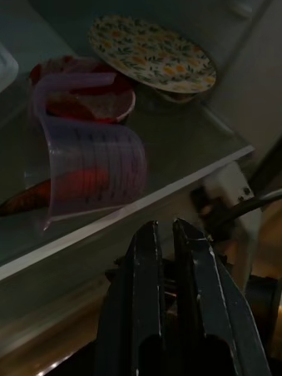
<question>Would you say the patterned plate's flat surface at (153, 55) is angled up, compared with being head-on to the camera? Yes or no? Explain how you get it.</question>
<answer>Normal (right, down, forward): (0.30, -0.63, -0.72)
Result: Yes.</answer>
